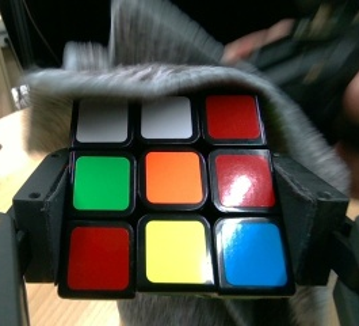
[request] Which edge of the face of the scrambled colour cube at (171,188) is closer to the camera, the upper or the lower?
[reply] lower
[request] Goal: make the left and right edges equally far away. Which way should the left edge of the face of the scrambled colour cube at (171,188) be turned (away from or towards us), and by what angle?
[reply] turn it 4° away from us
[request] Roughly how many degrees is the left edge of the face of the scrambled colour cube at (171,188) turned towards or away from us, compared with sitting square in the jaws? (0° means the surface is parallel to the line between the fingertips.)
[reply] 3° away
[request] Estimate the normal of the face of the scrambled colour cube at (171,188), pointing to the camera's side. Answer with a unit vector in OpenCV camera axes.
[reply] x=0.08, y=-0.39, z=-0.92
